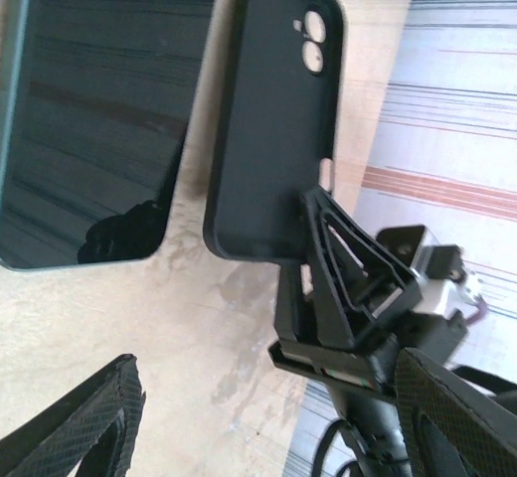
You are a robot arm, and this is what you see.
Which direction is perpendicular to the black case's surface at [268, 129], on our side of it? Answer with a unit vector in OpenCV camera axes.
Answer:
[0.65, 0.08, -0.76]
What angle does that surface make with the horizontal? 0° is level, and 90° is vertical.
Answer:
23 degrees
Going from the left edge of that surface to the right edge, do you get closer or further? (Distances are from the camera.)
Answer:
Further
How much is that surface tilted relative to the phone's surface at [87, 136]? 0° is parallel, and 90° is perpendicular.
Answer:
23 degrees
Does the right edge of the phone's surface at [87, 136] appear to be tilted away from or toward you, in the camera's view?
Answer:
Away from me
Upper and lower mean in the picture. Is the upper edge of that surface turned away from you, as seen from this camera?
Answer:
No
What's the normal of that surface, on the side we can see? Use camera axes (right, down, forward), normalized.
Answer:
[0.83, 0.28, -0.48]
